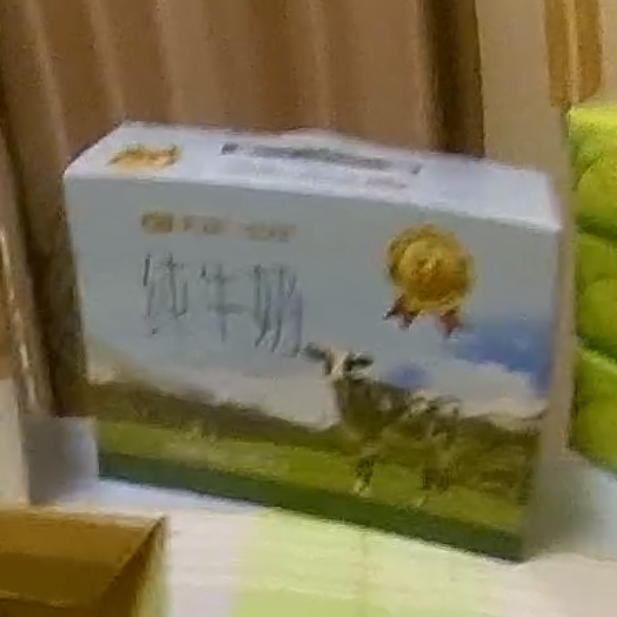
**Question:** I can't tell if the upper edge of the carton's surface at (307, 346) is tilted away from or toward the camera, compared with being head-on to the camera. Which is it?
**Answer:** Toward the camera.

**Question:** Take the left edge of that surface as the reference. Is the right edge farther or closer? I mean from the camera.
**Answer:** Closer.

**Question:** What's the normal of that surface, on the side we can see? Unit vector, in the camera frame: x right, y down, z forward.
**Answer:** (-0.15, 0.32, -0.94)

